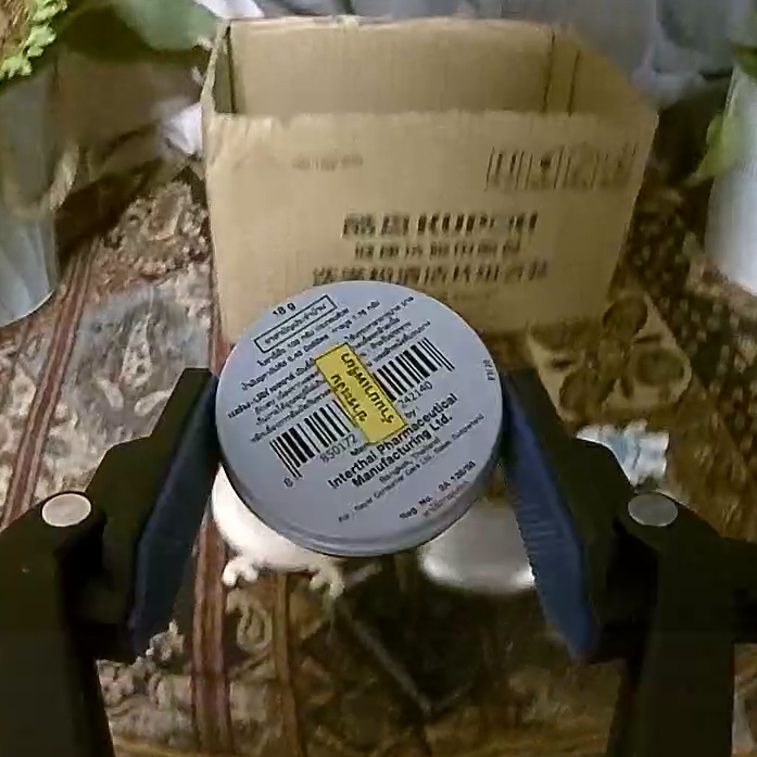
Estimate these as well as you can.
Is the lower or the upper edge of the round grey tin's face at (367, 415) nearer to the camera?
the lower edge
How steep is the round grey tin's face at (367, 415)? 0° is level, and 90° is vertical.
15°
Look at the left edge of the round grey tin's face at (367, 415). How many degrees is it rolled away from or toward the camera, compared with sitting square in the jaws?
away from the camera by 2°
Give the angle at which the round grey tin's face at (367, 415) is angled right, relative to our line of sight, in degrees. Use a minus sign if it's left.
0
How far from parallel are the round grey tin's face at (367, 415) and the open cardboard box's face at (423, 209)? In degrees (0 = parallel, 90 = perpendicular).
78°
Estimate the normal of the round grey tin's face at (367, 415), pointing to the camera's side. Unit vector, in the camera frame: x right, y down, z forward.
(0.01, -0.46, -0.89)
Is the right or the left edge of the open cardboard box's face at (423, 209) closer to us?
the left edge
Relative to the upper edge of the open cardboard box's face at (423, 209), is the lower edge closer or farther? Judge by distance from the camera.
farther
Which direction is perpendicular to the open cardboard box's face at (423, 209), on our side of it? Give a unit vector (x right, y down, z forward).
(0.11, 0.77, -0.63)
